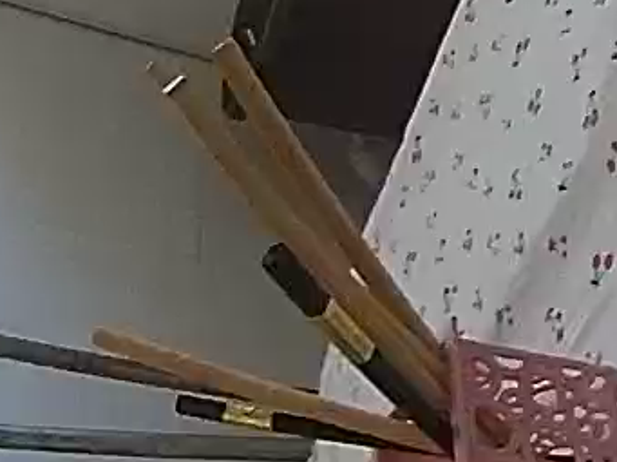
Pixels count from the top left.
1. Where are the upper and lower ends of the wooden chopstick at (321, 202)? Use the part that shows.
(217, 45) and (433, 355)
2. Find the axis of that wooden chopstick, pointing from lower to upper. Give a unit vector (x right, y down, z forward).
[-0.58, -0.77, -0.27]
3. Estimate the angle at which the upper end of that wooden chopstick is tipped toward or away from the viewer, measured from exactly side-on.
Toward by 15 deg
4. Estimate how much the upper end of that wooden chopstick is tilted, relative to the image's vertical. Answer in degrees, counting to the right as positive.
-35
